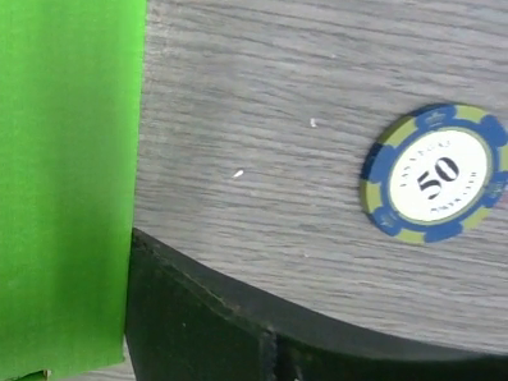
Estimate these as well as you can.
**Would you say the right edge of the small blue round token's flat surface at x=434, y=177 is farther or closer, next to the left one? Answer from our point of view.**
Farther

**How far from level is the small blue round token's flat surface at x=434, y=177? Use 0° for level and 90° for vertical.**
1 degree

